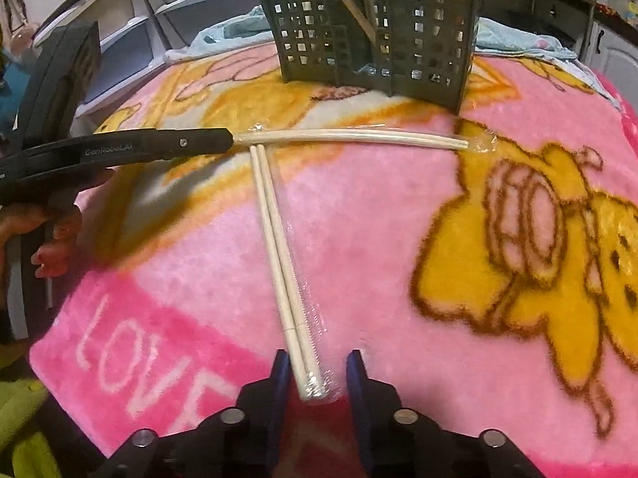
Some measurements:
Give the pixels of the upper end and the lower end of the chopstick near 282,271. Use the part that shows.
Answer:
256,144 and 312,398
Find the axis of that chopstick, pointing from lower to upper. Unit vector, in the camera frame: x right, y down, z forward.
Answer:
[-0.25, -0.78, 0.58]
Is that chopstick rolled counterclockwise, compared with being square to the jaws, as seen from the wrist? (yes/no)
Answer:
yes
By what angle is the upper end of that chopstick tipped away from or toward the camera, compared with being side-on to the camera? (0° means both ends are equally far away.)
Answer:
away by 39 deg
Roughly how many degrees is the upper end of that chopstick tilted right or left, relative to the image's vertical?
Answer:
left by 12 deg
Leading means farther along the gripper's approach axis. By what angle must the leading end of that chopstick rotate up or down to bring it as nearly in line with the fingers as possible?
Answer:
turn it down by 48 deg
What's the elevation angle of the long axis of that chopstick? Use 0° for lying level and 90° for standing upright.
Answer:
0 deg
